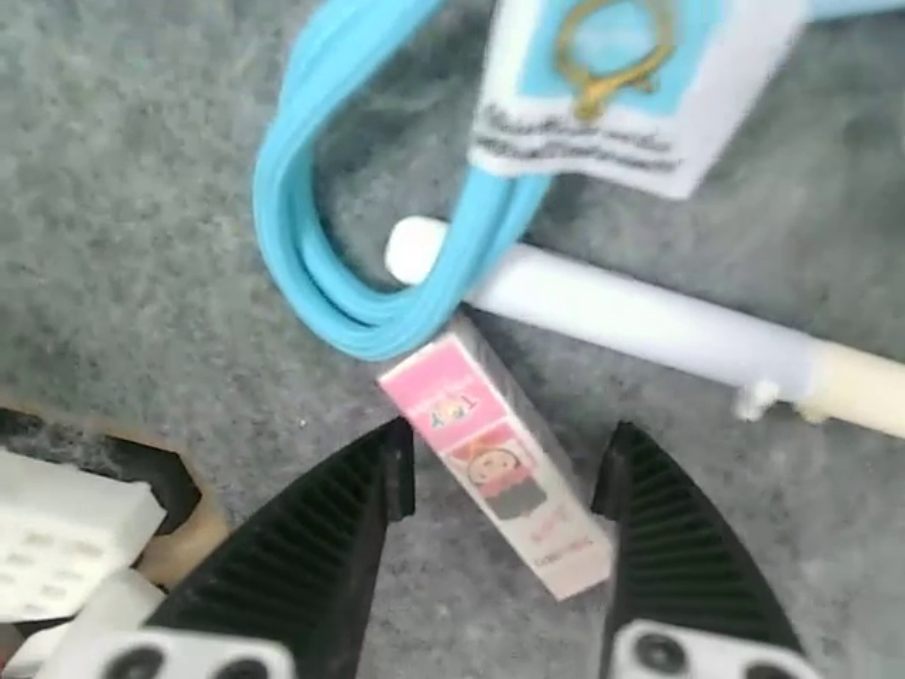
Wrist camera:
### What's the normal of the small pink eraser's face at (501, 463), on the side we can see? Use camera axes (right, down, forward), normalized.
x=-0.08, y=0.44, z=-0.89

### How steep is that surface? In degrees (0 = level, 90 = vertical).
1°

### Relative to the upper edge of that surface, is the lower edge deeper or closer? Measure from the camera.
deeper

